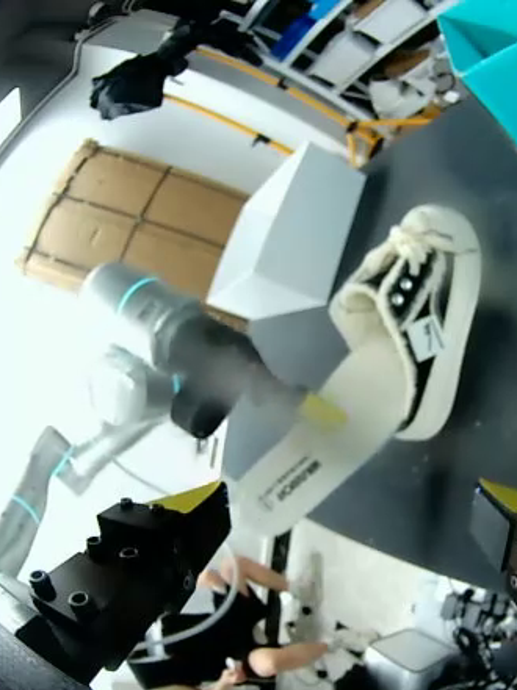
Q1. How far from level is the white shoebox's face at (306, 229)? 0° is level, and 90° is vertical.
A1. 89 degrees

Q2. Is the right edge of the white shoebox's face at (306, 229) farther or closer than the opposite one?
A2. farther

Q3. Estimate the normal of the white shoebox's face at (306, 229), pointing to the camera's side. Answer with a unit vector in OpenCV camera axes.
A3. (0.34, 0.01, -0.94)

